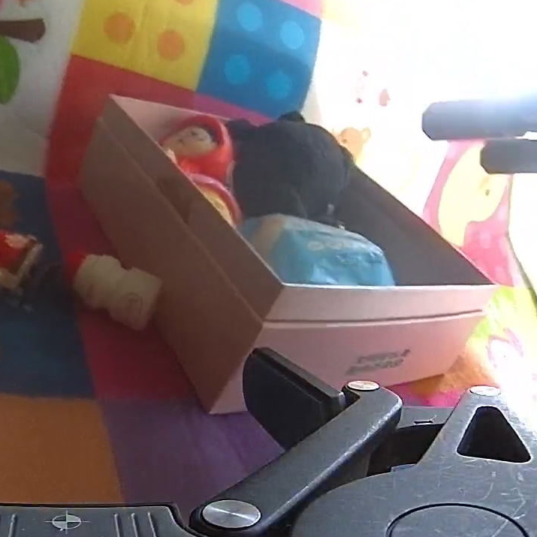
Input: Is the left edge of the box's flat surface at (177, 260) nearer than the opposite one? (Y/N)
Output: N
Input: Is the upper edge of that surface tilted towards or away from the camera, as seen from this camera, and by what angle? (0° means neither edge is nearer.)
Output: 7 degrees away
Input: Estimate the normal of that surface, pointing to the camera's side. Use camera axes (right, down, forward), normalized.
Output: (-0.73, -0.06, -0.68)
